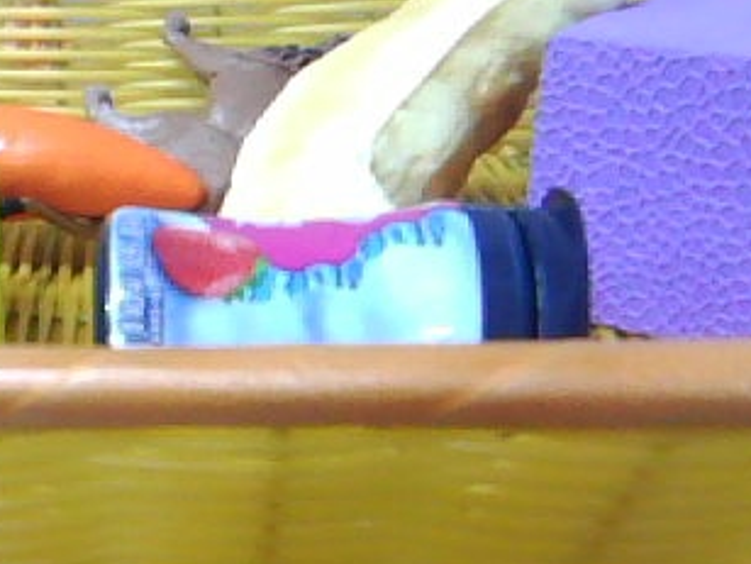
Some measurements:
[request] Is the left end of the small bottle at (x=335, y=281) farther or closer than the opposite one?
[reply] closer
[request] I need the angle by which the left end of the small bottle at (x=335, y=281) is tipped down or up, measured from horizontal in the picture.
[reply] 2 degrees down
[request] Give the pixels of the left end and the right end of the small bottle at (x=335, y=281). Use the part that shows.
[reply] (x=95, y=289) and (x=592, y=271)
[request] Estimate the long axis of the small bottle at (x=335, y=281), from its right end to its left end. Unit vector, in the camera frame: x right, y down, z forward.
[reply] [-0.98, 0.01, -0.17]
